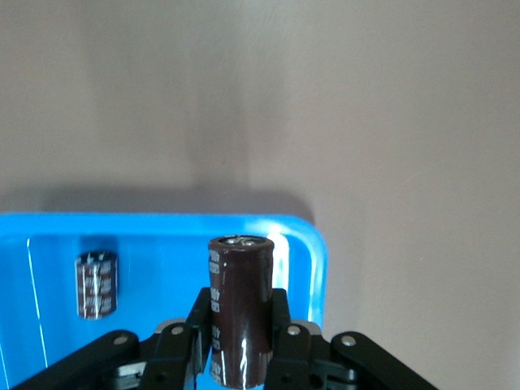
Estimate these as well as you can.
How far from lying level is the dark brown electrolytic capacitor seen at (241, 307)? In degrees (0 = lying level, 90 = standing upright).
8 degrees
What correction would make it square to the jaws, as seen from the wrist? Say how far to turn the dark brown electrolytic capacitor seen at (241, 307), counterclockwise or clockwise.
Turn it 3 degrees CCW
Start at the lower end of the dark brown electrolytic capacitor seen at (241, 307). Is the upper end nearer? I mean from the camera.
Yes
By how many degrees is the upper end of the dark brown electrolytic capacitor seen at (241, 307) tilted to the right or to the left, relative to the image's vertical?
2 degrees right
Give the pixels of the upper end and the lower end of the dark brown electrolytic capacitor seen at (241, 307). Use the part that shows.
(243, 235) and (238, 389)
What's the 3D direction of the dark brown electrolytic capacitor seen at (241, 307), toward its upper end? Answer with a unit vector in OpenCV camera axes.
(0.04, -1.00, -0.07)
